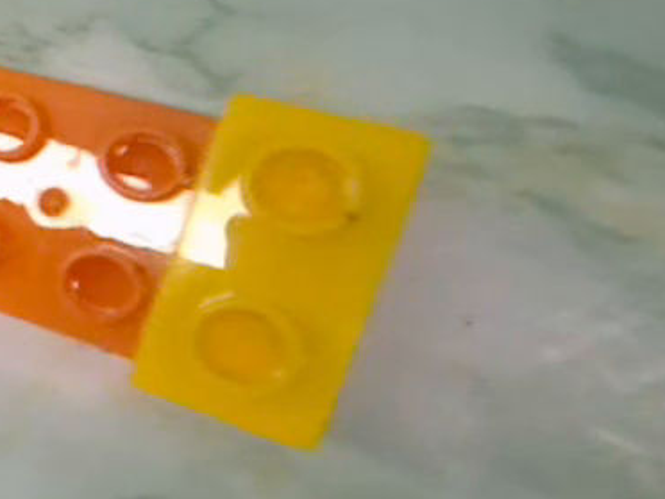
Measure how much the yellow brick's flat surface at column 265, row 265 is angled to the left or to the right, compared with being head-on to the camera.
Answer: right by 4 degrees
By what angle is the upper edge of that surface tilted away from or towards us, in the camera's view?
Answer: towards by 3 degrees
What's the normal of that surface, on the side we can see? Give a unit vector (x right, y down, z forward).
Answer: x=0.10, y=0.04, z=-0.99
